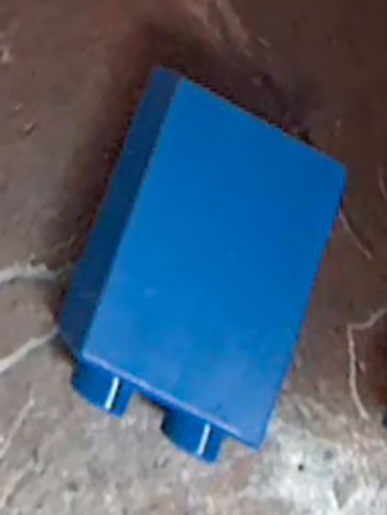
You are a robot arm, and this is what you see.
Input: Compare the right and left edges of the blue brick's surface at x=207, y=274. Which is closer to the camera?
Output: left
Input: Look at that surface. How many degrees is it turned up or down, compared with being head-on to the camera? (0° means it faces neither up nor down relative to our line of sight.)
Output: down by 13 degrees
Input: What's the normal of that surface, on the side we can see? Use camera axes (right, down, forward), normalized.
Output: [0.29, 0.21, -0.93]
